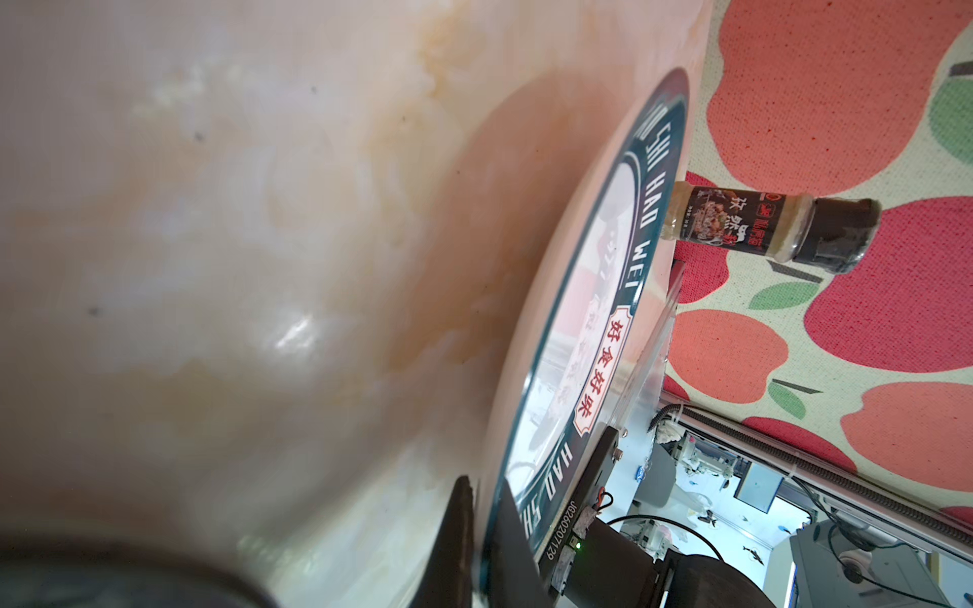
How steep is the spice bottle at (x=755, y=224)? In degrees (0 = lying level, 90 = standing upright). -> 87 deg
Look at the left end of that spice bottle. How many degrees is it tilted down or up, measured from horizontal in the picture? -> Up by 9 deg
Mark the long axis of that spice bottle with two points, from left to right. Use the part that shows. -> (x=667, y=210) and (x=871, y=241)
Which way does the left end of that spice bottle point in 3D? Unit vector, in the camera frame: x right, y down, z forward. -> x=-0.79, y=-0.30, z=0.54
